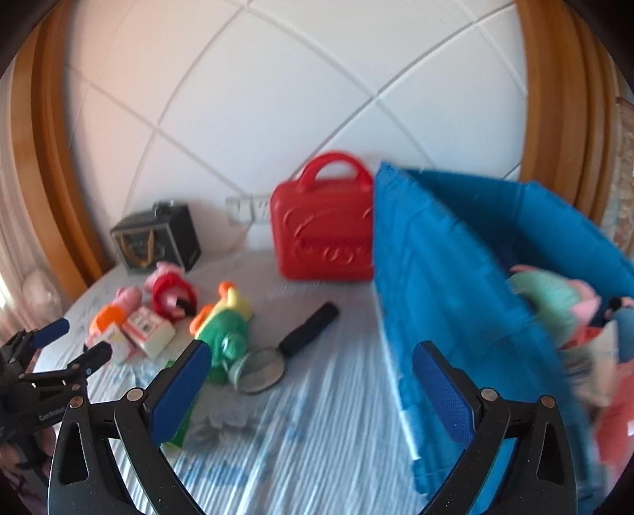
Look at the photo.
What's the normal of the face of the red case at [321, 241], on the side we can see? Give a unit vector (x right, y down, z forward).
(-0.06, 0.52, -0.85)
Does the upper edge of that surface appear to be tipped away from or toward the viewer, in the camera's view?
toward
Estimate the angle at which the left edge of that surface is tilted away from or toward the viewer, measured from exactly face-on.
3° away
